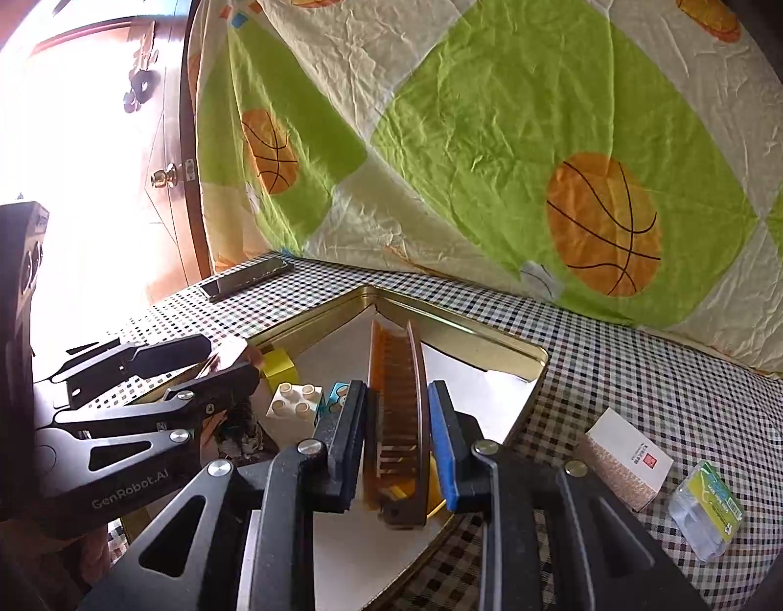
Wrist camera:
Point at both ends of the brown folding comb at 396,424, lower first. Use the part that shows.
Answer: 396,527 and 396,319
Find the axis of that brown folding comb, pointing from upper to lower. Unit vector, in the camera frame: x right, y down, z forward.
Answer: (-0.01, 0.69, -0.72)
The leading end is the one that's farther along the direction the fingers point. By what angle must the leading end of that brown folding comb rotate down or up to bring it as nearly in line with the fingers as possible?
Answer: Turn it down by 30°.
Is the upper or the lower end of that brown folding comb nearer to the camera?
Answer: Lower.
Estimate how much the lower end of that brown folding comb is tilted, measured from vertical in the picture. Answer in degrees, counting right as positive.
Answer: 0
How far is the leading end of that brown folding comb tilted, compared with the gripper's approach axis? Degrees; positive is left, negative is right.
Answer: 0
